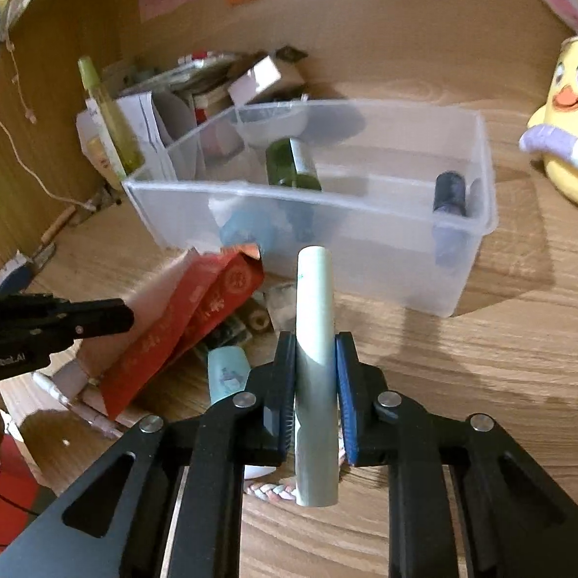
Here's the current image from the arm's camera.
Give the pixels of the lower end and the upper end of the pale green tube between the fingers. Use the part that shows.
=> (317,507) and (314,246)
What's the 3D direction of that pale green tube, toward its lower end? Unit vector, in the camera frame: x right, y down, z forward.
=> [-0.03, 0.91, -0.42]
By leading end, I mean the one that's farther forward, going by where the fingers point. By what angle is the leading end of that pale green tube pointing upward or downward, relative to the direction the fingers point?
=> 46 deg up
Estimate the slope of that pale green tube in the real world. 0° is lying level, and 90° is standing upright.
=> 15 deg
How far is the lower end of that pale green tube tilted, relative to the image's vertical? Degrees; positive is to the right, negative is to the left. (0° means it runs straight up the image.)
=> 1
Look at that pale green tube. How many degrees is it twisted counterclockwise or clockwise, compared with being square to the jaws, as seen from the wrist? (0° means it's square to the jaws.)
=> 1 deg CCW
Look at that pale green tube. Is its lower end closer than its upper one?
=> Yep
